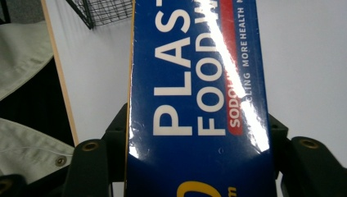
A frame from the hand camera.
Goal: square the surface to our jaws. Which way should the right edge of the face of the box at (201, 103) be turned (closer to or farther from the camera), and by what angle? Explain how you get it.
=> Normal (right, down, forward): (-0.07, -0.21, -0.97)
Line between the fingertips: (1.00, 0.01, 0.01)
Result: turn it 4° farther from the camera
